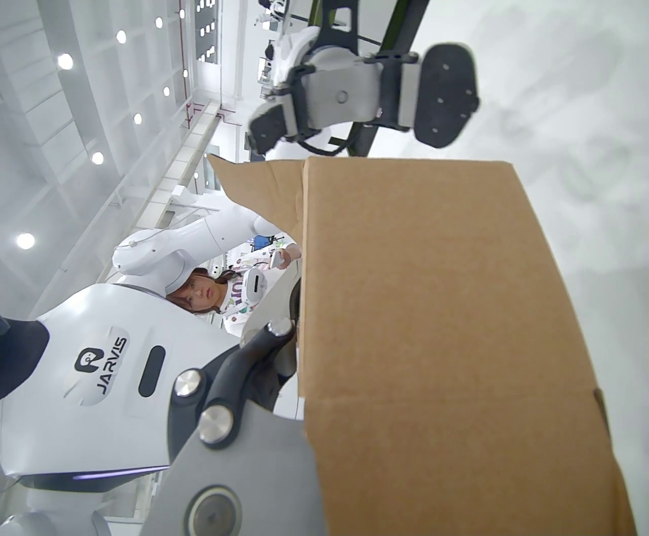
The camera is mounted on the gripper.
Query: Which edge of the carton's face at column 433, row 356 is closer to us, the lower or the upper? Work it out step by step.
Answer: Normal (right, down, forward): x=0.04, y=-0.46, z=-0.89
Result: the lower edge
